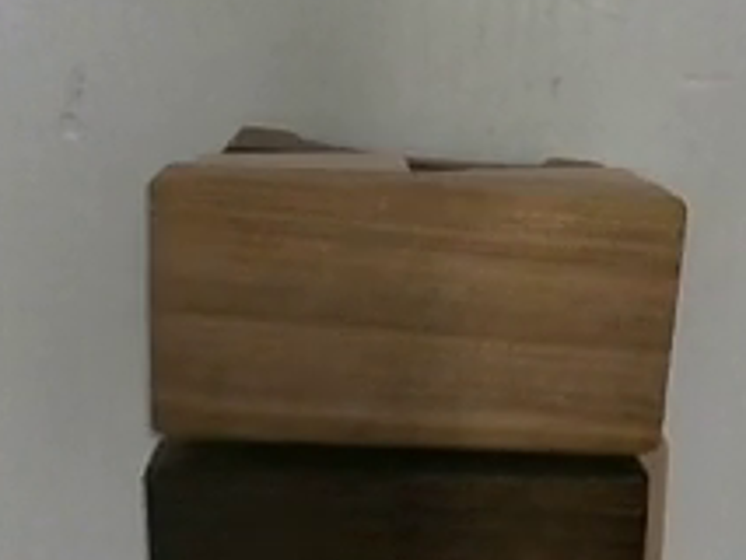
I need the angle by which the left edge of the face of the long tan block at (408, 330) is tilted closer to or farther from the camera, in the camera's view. closer by 3 degrees
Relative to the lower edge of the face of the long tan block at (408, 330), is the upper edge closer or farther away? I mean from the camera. closer
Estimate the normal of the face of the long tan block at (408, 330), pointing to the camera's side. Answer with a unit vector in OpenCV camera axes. [0.02, 0.17, -0.98]
